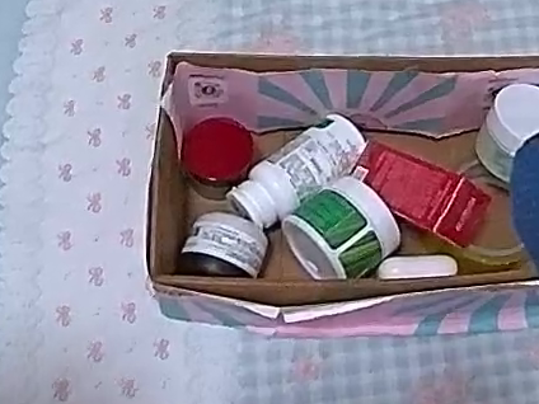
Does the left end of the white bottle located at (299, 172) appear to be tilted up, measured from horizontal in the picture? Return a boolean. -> false
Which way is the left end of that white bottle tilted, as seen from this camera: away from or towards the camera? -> towards
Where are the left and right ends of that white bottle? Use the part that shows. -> (238, 215) and (358, 129)
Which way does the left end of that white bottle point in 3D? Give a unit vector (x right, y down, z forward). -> (-0.79, 0.57, -0.22)
